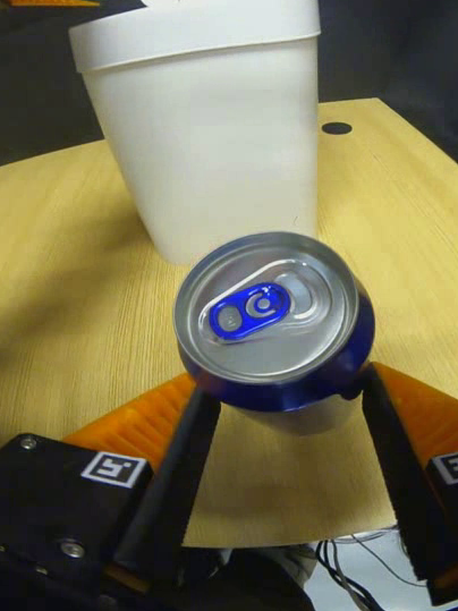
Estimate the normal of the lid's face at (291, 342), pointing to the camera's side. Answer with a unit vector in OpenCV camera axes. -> x=-0.28, y=-0.20, z=-0.94
